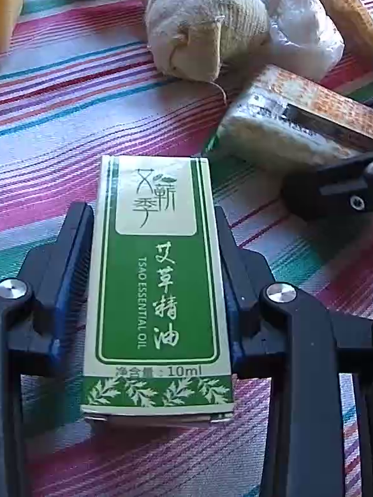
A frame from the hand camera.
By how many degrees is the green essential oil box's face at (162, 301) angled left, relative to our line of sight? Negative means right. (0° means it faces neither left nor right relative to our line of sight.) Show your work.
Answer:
Normal (right, down, forward): [0.06, -0.47, -0.88]
Result: -1
